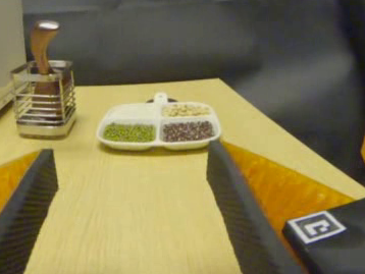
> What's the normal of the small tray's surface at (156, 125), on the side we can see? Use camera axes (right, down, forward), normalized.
x=-0.02, y=-0.86, z=-0.51
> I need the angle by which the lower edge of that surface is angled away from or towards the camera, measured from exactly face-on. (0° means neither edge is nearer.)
towards the camera by 62°
